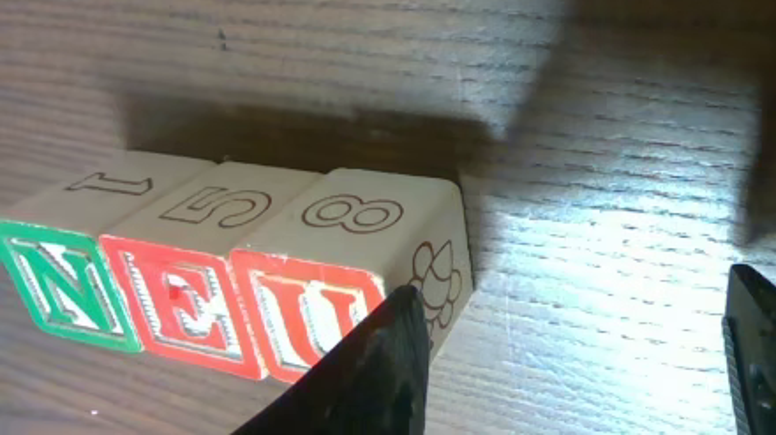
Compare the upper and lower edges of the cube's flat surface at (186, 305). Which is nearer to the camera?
upper
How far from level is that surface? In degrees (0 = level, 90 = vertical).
2°
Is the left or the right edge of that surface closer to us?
right
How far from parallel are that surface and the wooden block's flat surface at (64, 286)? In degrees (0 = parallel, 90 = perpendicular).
1°
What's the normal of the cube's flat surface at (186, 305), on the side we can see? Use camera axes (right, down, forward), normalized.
x=-0.48, y=0.50, z=-0.72
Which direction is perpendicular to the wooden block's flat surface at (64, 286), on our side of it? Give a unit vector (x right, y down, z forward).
x=-0.47, y=0.51, z=-0.72
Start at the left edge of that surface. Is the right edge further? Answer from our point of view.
no
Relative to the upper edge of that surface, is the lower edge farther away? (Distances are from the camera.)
yes
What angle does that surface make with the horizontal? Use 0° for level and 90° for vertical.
2°
